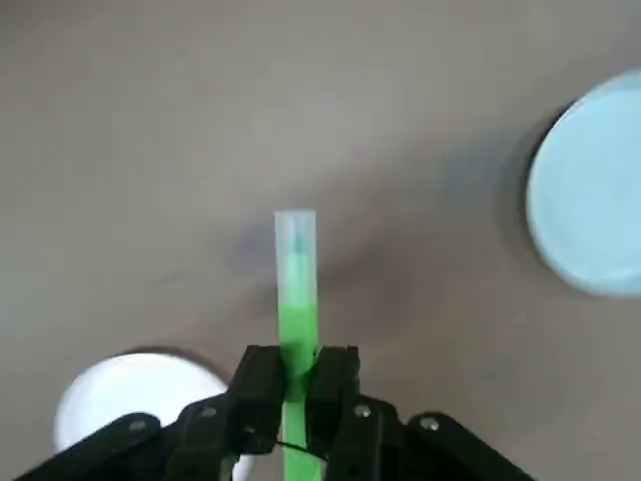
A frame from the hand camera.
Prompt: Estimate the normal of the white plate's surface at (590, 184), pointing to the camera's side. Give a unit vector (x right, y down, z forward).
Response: (0.02, 0.16, -0.99)

